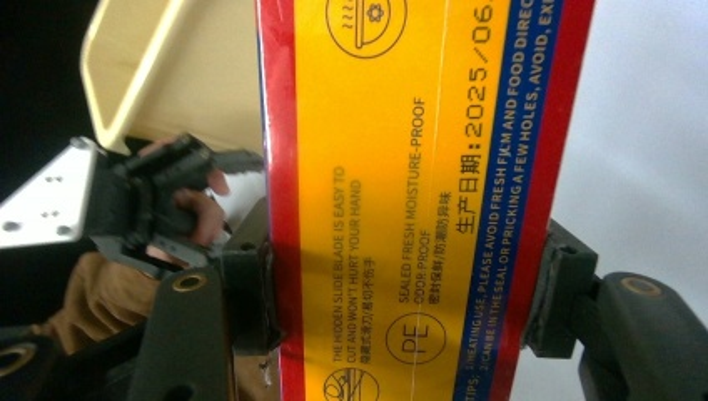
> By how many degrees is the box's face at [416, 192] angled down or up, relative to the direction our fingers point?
0 deg
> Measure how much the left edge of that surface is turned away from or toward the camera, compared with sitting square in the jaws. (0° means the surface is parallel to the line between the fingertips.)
away from the camera by 3 deg
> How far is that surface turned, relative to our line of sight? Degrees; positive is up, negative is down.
-17
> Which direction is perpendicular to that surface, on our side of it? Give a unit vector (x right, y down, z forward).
(-0.04, 0.31, -0.95)
